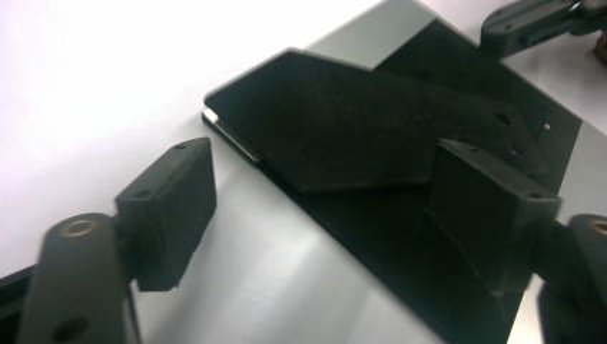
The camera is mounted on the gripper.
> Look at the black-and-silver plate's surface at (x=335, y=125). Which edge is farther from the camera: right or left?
right
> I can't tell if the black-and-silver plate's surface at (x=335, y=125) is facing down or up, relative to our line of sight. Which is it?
up
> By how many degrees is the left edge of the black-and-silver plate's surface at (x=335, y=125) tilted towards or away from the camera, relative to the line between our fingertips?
towards by 12°
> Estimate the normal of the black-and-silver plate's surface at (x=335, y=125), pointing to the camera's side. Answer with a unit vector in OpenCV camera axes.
(0.22, -0.46, -0.86)
